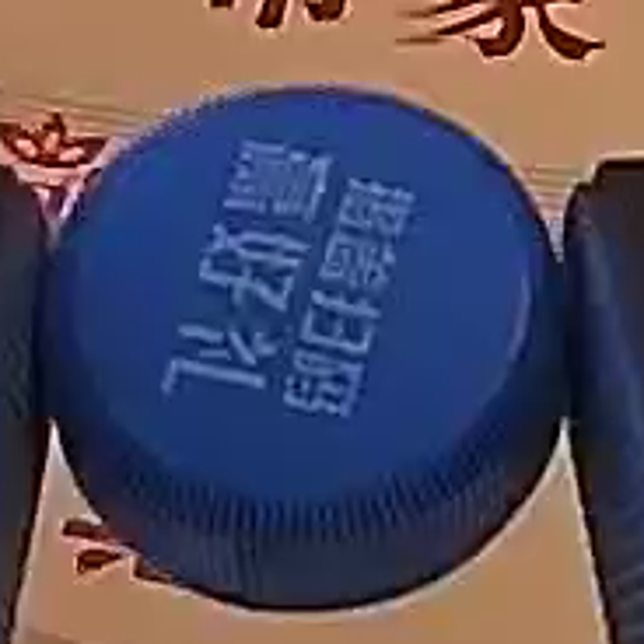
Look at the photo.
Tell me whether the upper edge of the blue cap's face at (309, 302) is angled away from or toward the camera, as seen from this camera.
away
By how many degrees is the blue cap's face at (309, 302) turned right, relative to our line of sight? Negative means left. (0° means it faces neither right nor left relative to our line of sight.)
-2
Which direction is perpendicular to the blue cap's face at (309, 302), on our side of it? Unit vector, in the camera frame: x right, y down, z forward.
[-0.03, -0.44, -0.90]
